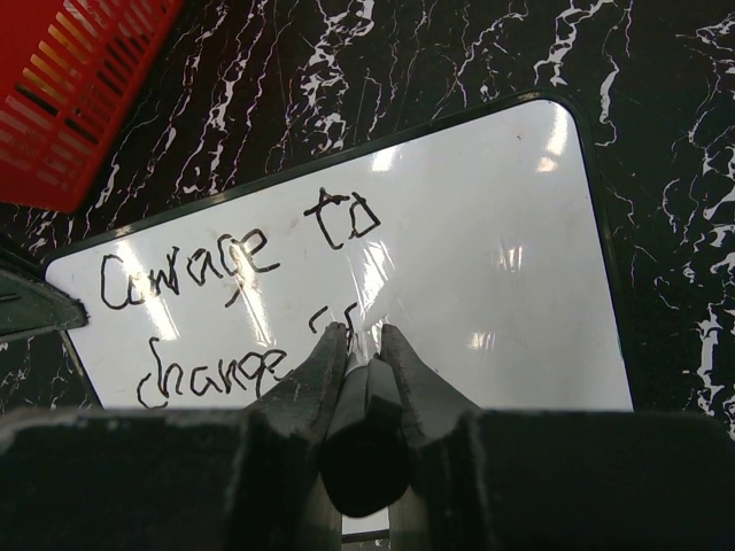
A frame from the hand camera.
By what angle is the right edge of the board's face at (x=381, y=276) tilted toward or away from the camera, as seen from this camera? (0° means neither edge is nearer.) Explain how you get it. Normal (right, down, forward): x=-0.19, y=0.23, z=-0.95
Result: Toward the camera by 9 degrees.
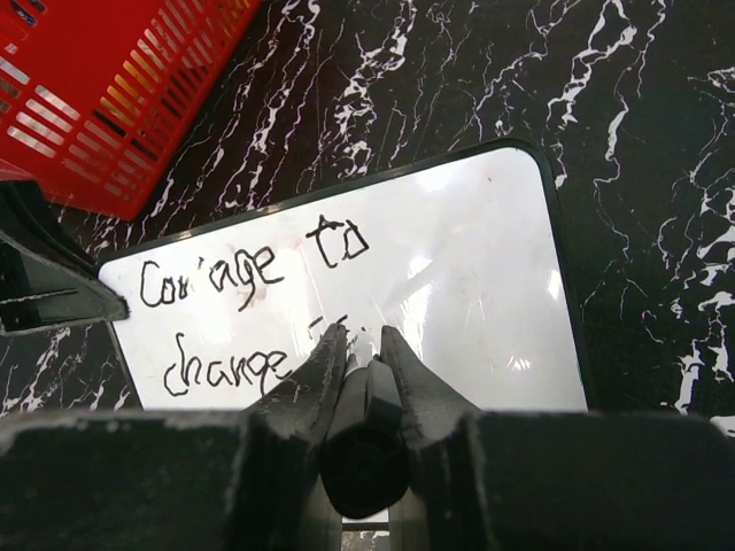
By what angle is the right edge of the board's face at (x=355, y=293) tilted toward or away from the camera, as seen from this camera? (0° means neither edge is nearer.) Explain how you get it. Normal (right, down, forward): x=-0.30, y=0.19, z=-0.93
Result: Toward the camera by 20 degrees.
